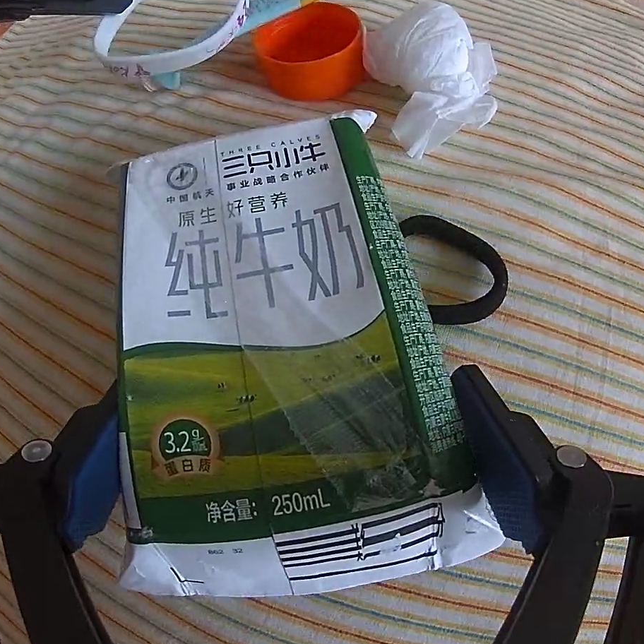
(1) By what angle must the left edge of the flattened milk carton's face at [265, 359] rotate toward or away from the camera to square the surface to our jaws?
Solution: Turn it 3 degrees toward the camera
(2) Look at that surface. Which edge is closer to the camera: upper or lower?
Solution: Lower
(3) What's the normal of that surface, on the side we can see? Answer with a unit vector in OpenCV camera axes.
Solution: (-0.01, -0.31, -0.95)
